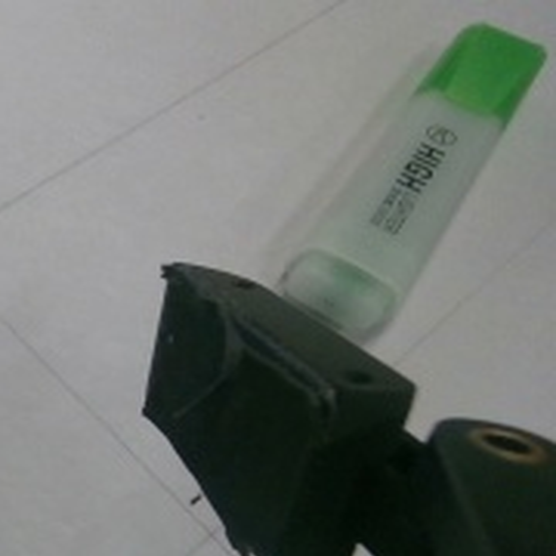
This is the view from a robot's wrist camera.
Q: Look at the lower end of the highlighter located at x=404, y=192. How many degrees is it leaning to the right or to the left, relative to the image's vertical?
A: 34 degrees to the left
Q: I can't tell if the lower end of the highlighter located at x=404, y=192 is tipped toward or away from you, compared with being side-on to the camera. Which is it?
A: Toward me
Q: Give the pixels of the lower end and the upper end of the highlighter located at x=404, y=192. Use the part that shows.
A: x=318, y=322 and x=514, y=30
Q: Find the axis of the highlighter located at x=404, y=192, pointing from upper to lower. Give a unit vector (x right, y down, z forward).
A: x=-0.38, y=0.62, z=-0.69
